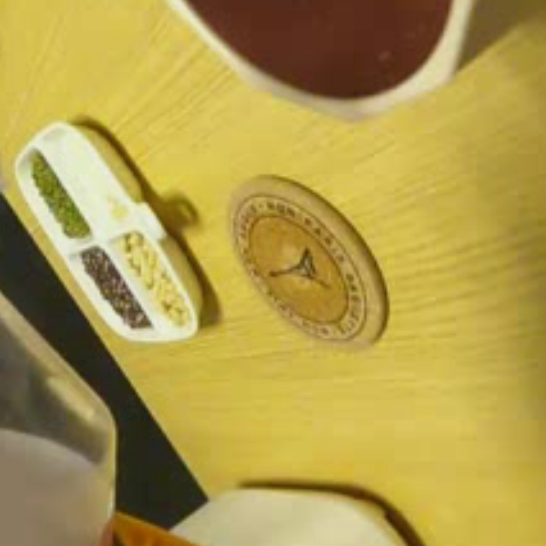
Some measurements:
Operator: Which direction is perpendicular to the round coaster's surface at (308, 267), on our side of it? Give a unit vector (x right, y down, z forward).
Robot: (-0.74, 0.46, -0.48)
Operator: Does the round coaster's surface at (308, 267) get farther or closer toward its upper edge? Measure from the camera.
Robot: closer
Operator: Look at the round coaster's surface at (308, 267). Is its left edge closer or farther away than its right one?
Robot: farther away
